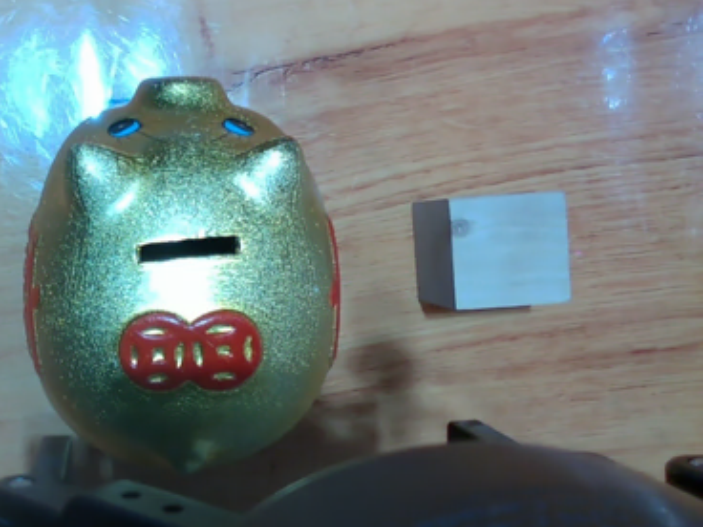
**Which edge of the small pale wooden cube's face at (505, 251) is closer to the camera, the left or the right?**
left

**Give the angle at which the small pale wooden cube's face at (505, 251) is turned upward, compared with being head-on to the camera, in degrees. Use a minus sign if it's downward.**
-1

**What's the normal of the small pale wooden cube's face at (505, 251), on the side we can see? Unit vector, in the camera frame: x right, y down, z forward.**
x=0.27, y=0.04, z=-0.96

